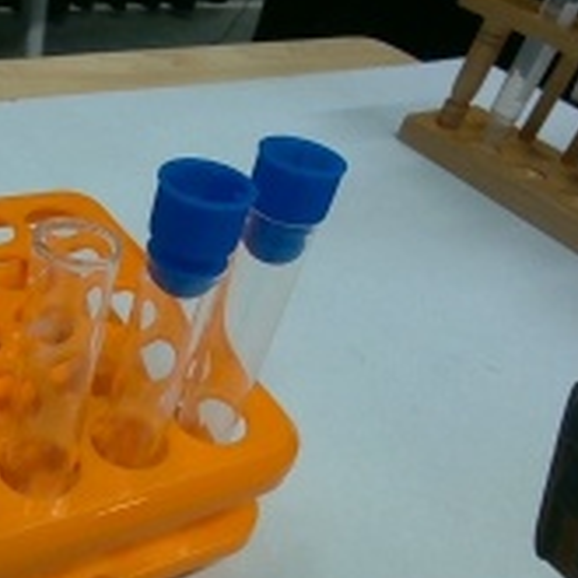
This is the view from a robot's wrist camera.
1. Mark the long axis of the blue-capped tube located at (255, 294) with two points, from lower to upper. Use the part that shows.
(198, 436) and (315, 142)
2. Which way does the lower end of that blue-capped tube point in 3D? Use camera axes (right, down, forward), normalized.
x=-0.32, y=0.77, z=0.56
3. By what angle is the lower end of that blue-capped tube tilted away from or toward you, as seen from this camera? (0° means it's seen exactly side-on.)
Away by 37°
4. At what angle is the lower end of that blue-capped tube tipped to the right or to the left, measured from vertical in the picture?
Left by 22°
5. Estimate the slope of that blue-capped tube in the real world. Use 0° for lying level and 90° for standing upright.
88°
